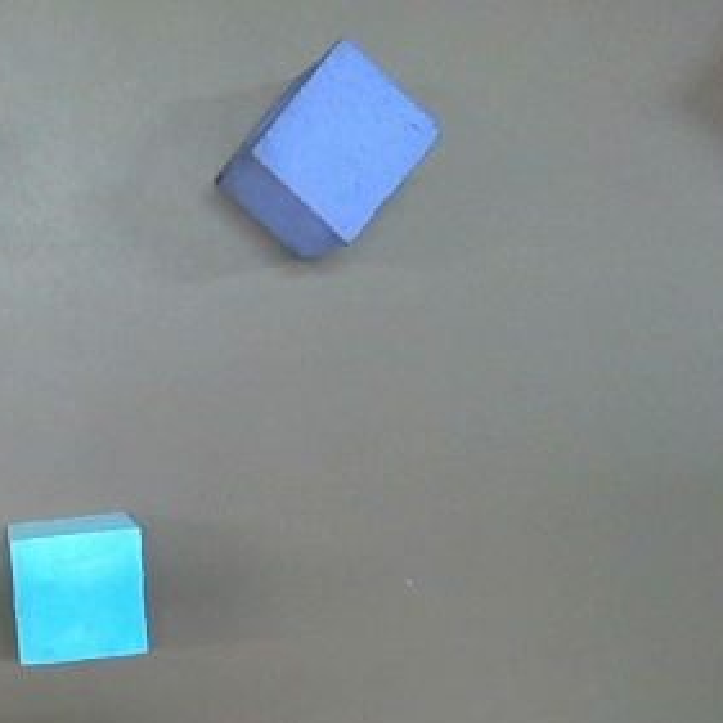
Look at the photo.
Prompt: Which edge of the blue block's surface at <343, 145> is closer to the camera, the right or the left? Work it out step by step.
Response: Normal (right, down, forward): x=0.35, y=-0.03, z=-0.93
Result: Left.

